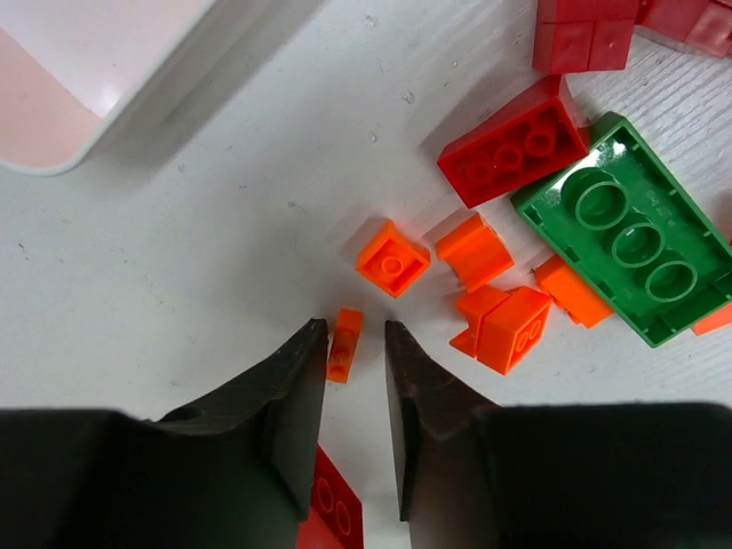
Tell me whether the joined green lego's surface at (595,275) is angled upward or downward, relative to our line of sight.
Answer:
downward
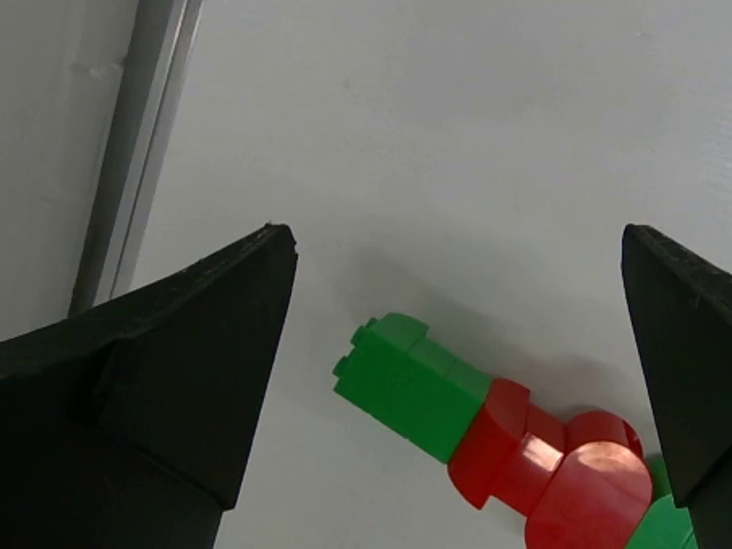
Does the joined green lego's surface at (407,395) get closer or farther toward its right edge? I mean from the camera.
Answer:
closer
